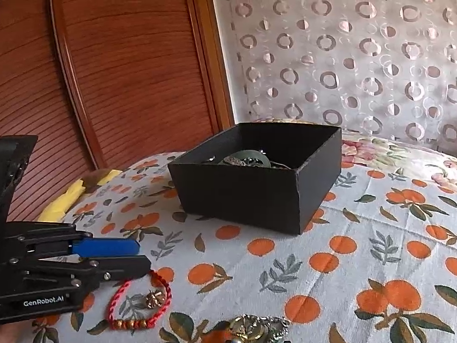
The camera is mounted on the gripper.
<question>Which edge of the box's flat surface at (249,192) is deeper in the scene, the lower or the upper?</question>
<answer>the lower edge</answer>
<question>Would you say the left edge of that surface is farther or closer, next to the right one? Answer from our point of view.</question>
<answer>farther</answer>
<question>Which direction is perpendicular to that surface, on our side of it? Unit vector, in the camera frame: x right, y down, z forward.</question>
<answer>(-0.55, 0.45, -0.70)</answer>
